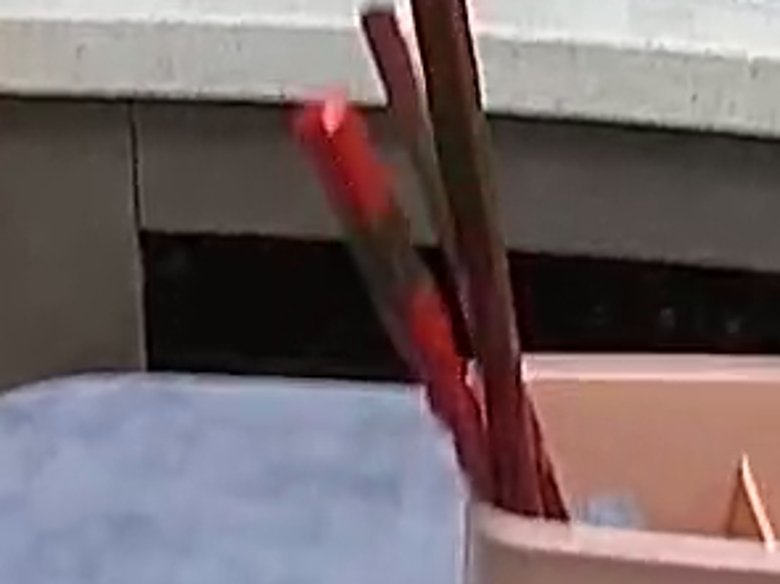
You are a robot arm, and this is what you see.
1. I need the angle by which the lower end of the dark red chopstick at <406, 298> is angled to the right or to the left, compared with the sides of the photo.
25 degrees right
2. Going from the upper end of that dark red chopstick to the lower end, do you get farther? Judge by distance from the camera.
yes
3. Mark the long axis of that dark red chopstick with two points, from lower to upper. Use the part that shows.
<498, 498> and <314, 98>
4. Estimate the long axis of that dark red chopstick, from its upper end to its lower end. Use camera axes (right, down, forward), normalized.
[0.32, 0.68, 0.66]
